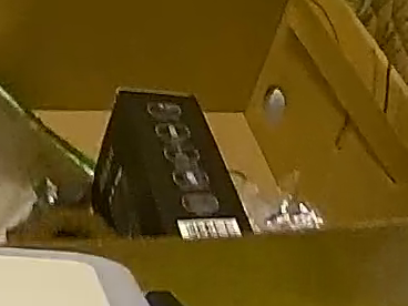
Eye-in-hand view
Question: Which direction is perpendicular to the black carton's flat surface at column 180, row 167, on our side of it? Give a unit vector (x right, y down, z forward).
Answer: [0.25, -0.73, -0.63]

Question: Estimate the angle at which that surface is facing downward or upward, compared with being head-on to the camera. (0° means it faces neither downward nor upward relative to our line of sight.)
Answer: Up by 48 deg

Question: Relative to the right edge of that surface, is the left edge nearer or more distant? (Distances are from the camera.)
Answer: Nearer

